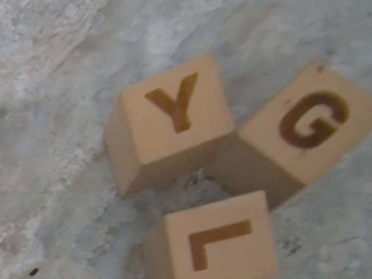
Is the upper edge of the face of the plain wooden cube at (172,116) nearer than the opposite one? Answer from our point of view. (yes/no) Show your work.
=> Normal (right, down, forward): (0.24, -0.40, -0.88)
Result: no
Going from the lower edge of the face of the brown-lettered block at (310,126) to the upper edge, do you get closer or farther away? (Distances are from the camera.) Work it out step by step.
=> Normal (right, down, forward): (0.23, -0.41, -0.88)
Result: farther away
